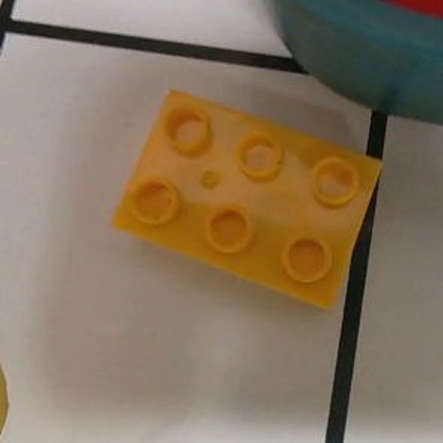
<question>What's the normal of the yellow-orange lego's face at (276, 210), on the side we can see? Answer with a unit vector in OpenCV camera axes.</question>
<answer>[-0.15, -0.10, -0.98]</answer>
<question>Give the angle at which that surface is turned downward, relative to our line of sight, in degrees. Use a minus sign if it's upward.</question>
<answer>-7</answer>
